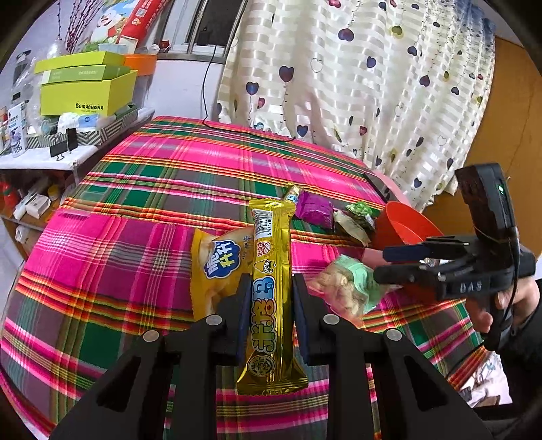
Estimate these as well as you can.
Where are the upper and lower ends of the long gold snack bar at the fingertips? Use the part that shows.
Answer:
column 272, row 198 and column 269, row 396
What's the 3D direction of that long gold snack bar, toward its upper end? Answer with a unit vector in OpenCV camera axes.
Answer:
[0.01, -0.79, 0.62]
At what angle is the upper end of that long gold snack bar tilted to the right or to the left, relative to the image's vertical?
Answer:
1° right
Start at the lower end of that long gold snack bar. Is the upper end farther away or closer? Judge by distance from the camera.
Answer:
farther away
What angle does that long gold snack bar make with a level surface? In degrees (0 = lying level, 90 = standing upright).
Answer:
12°
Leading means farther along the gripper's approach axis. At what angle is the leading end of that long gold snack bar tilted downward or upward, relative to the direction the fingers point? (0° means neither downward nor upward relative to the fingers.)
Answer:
38° up
